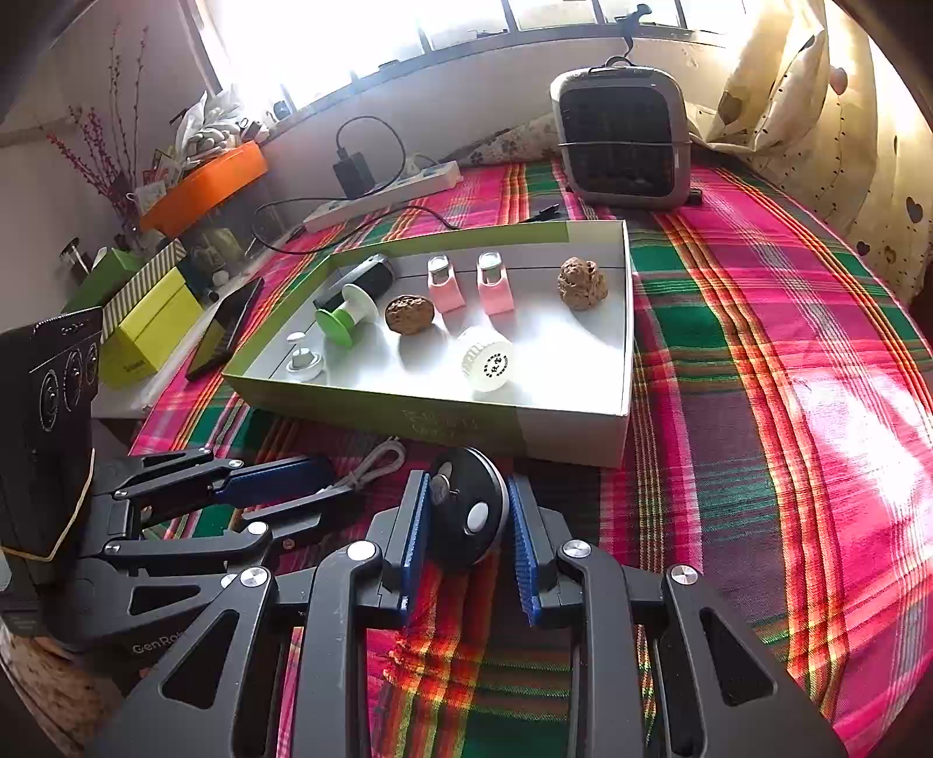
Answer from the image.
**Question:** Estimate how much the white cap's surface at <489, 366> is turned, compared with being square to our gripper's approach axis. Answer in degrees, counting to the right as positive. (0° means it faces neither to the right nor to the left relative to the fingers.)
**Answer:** 26

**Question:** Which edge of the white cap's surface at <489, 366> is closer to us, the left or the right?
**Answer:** Left

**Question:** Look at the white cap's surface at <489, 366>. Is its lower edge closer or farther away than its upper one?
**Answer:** Farther away

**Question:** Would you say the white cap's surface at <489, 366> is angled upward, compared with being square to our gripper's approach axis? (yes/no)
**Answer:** No

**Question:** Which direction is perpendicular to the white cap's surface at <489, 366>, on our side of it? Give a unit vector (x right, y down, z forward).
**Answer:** x=0.43, y=0.49, z=-0.76

